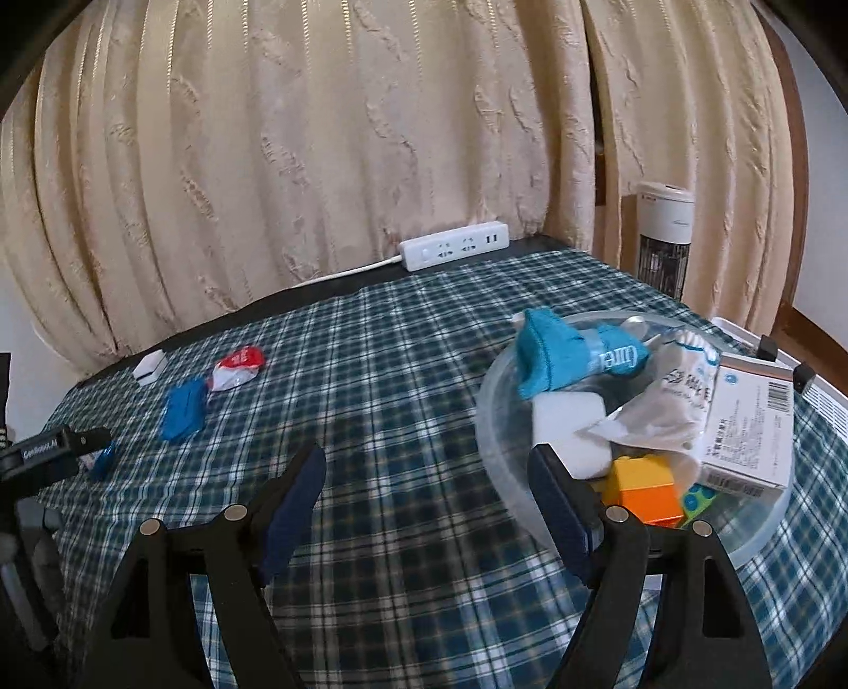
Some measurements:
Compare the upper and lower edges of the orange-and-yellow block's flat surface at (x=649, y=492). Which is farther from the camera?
upper
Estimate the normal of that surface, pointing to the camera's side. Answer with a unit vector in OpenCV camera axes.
(-0.18, -0.82, -0.54)
